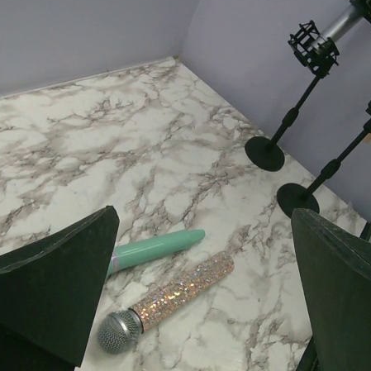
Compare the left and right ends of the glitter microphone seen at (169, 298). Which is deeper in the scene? Right.
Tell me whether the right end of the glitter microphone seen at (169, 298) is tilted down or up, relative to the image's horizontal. Up.
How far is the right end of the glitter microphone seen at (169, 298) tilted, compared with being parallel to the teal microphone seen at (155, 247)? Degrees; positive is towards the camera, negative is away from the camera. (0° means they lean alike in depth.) -2
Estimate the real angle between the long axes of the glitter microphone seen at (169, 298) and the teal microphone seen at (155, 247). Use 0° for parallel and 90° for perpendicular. 11 deg.
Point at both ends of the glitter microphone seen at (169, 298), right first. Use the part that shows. (230, 256) and (100, 345)
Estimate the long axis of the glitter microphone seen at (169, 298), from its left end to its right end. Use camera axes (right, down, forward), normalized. [0.72, -0.28, 0.63]
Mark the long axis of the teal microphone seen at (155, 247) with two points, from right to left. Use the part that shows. (204, 233) and (103, 263)
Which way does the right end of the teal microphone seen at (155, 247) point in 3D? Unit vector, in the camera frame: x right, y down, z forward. [0.82, -0.14, 0.56]
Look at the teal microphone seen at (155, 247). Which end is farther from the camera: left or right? Right.
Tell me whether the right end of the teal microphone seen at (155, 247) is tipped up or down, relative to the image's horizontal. Up.
